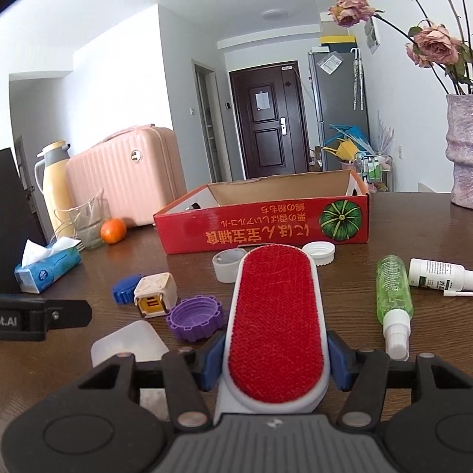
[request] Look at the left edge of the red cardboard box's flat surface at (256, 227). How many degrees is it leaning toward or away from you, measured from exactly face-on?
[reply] away by 13°
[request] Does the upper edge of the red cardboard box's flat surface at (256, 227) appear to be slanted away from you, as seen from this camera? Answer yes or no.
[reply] no
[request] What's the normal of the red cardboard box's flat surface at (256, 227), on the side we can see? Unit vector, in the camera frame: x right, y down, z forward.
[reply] x=-0.27, y=0.44, z=-0.86
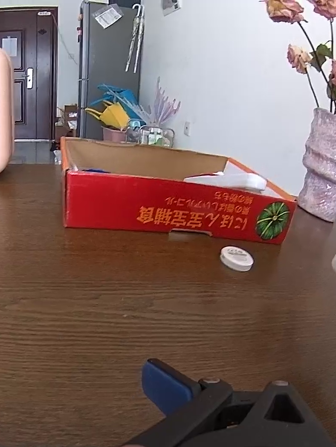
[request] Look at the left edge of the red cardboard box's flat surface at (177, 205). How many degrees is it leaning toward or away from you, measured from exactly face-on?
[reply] toward by 20°
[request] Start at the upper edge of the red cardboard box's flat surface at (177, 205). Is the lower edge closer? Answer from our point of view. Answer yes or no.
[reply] no
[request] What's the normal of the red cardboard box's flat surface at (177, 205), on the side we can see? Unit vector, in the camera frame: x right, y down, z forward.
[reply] x=0.28, y=0.48, z=-0.83
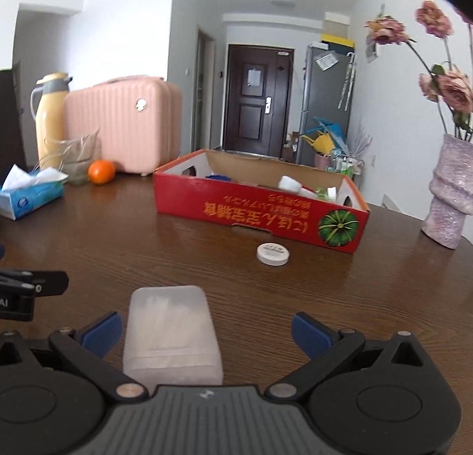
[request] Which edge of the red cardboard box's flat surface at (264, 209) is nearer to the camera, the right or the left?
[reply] right
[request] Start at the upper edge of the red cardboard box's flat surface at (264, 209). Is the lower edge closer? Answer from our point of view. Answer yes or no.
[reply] no
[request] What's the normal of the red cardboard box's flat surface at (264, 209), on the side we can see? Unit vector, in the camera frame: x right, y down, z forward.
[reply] x=-0.24, y=0.47, z=-0.85
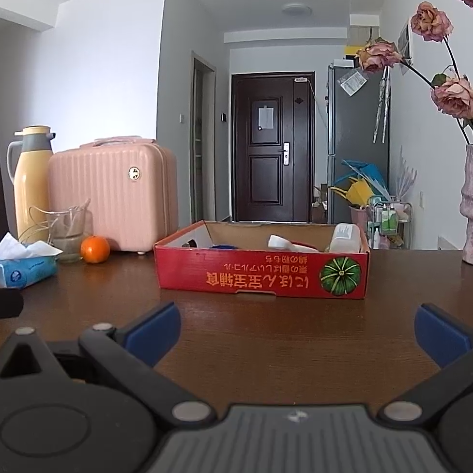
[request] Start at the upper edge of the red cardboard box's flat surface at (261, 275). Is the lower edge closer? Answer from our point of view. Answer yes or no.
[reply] no
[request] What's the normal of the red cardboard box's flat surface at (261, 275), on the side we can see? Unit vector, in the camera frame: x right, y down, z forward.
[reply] x=-0.26, y=0.28, z=-0.93
